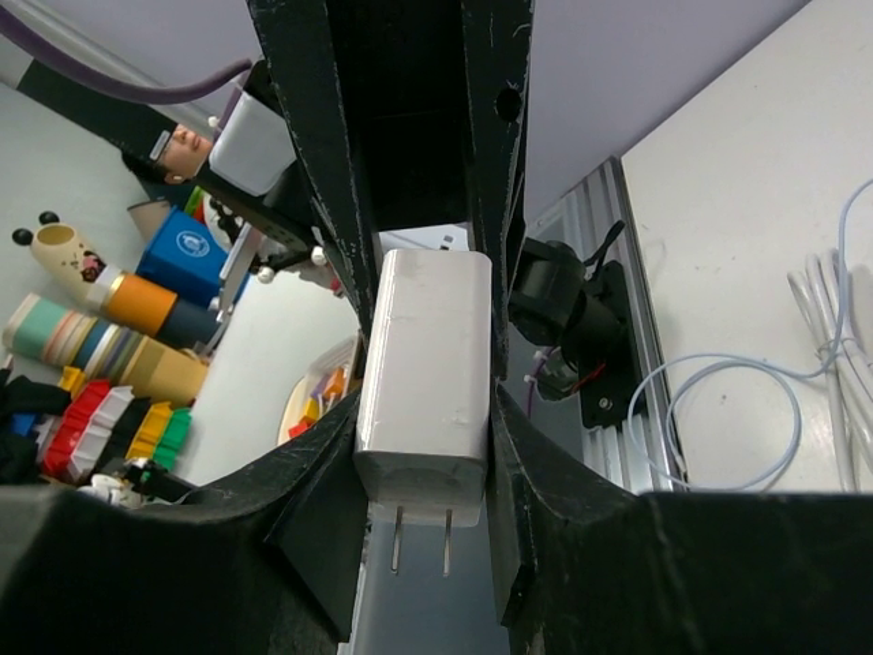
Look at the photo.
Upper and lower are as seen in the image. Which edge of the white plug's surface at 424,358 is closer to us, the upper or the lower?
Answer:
The lower edge.
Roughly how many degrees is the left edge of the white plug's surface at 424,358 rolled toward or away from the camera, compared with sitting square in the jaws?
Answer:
1° away from the camera.
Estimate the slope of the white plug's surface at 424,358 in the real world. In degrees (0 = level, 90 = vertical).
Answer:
50°.
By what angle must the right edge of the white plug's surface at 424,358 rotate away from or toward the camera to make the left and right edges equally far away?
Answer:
Turn it 4° away from the camera.
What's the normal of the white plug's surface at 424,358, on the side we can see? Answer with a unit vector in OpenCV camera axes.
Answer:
[-0.04, -0.56, -0.83]
